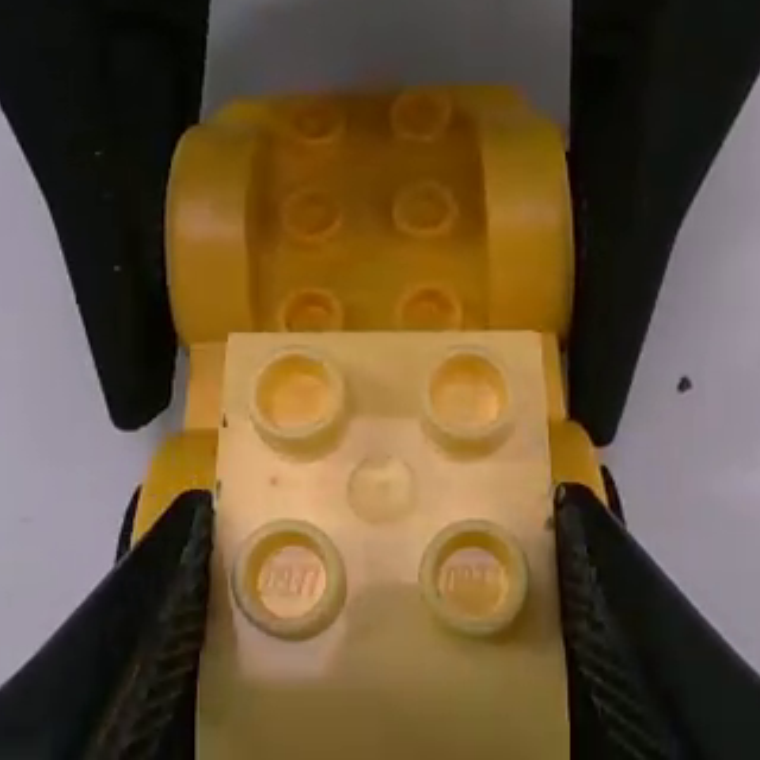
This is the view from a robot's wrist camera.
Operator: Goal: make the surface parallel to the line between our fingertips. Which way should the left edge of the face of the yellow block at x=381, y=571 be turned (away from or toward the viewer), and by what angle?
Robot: 0 deg
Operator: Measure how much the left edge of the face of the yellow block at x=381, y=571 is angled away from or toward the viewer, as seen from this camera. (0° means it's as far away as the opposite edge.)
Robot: Away by 1 deg
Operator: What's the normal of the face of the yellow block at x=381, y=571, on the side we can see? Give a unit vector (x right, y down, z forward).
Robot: [-0.02, -0.30, -0.95]
